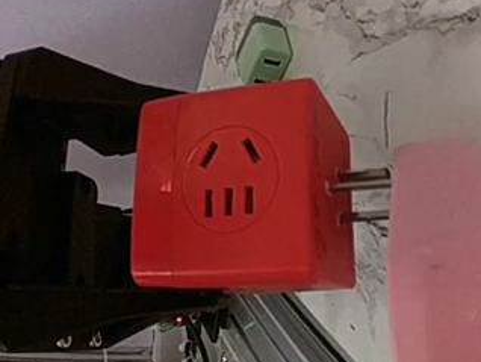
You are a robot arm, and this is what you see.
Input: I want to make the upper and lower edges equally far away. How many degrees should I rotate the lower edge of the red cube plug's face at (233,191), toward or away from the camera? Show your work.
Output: Normal (right, down, forward): [-0.40, -0.23, -0.89]
Result: turn it away from the camera by 13 deg
